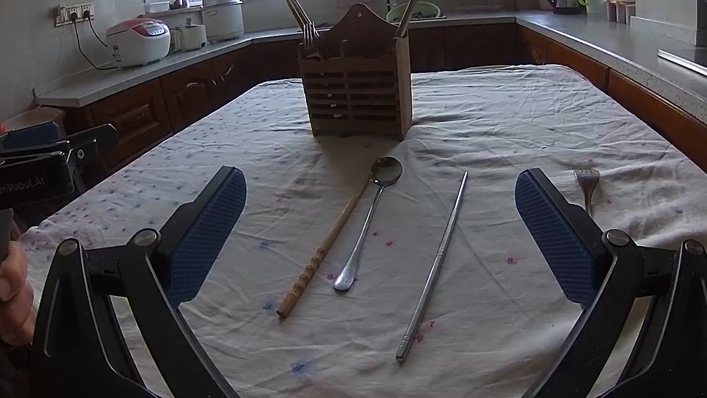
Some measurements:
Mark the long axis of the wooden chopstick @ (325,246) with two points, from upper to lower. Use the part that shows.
(370,173) and (279,316)
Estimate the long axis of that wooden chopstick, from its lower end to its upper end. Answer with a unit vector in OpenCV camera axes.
(0.34, -0.56, 0.75)
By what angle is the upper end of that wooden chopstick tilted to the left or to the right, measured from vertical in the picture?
32 degrees right.
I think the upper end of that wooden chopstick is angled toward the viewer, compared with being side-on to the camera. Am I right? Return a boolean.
False
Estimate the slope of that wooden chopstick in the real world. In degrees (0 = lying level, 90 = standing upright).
1 degree.
